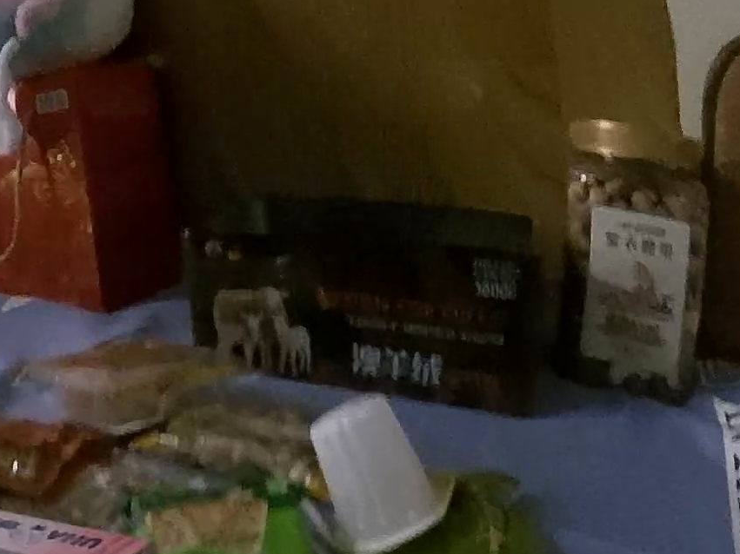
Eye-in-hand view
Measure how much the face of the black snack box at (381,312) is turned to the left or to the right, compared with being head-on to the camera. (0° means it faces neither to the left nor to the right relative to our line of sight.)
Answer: left by 14 degrees
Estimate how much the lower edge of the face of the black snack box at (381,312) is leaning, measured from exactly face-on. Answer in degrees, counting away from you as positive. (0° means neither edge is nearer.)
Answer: 17
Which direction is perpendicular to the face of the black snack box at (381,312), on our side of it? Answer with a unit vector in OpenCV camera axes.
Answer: (-0.24, 0.24, -0.94)
